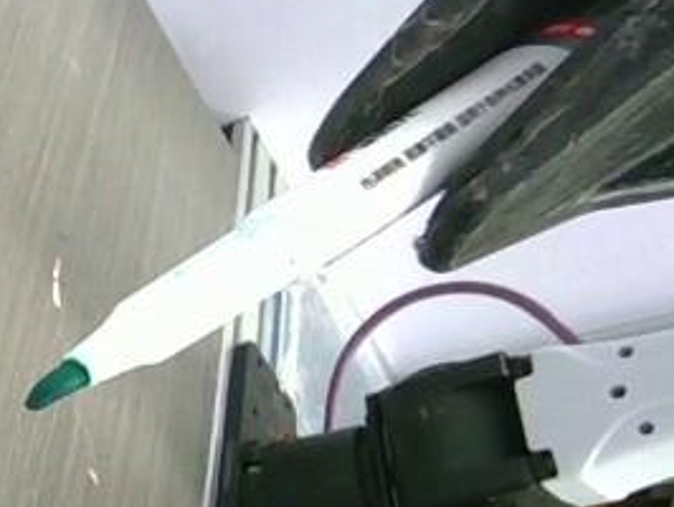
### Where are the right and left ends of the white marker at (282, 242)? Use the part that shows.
(596, 35) and (30, 408)

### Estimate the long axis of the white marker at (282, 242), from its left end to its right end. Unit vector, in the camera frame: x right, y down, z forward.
[0.66, -0.47, 0.58]

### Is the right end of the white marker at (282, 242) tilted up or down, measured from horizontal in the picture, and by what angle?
up by 33°

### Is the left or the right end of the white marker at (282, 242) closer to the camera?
left

